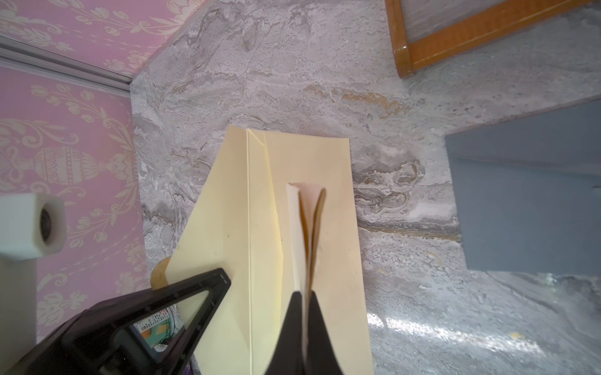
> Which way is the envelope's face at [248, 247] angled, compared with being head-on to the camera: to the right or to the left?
To the right
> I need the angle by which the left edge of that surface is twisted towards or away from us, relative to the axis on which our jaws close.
Towards us by 29°
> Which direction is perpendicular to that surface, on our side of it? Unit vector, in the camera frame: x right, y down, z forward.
[0.48, -0.18, -0.86]
